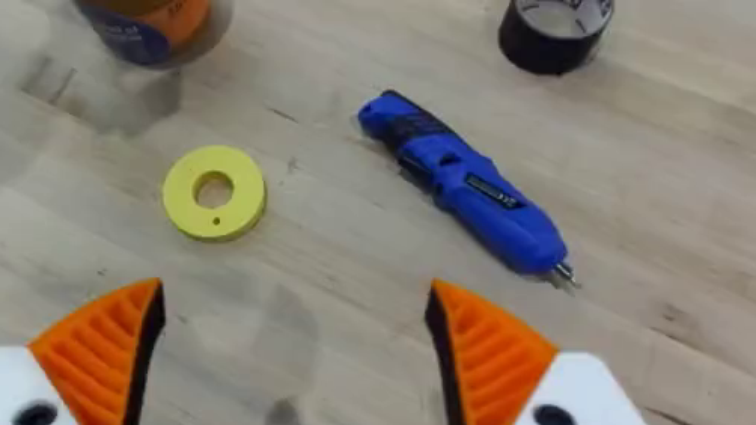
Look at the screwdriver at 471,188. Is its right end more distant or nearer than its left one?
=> nearer
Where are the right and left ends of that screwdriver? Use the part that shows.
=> 577,287 and 372,96
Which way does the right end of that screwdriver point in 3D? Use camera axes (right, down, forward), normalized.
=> (0.66, 0.69, -0.29)
